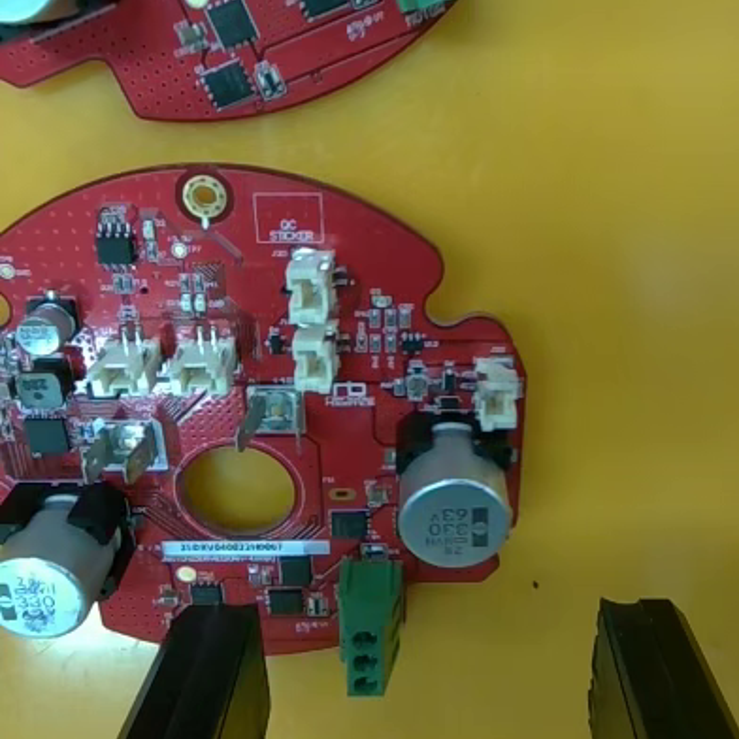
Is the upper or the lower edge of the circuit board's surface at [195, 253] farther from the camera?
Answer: Lower
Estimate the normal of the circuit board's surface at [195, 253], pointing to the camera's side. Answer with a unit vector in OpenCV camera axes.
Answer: (0.00, 0.46, -0.89)
